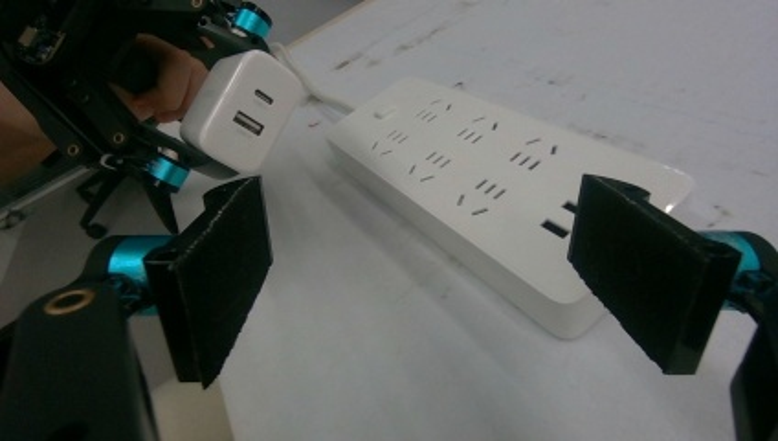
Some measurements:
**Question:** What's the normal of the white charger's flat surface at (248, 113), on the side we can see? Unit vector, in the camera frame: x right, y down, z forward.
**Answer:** (0.52, 0.19, -0.83)

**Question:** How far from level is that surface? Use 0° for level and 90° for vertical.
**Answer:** 74°

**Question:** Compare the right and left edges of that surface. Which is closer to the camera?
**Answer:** left

